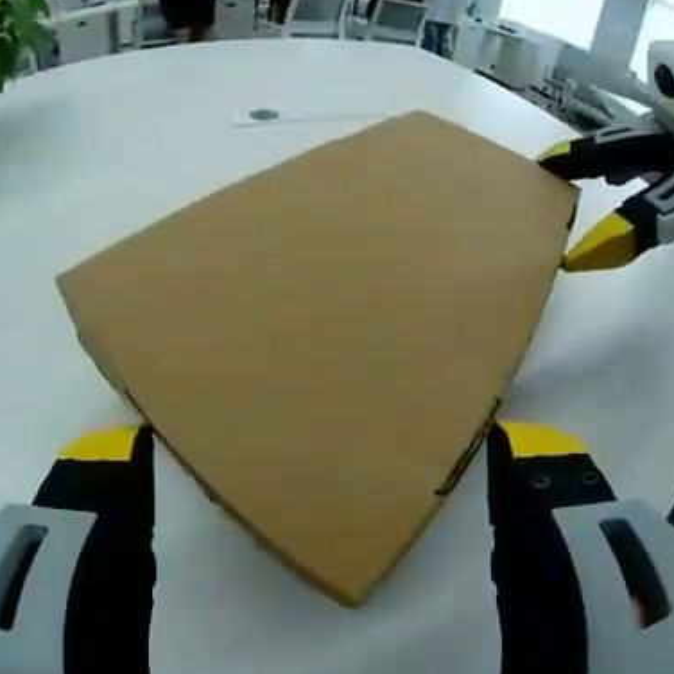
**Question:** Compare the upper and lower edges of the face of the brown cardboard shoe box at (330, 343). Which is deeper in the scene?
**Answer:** the upper edge

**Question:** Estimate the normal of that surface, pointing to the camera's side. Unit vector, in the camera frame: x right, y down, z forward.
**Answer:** x=0.13, y=-0.57, z=-0.81

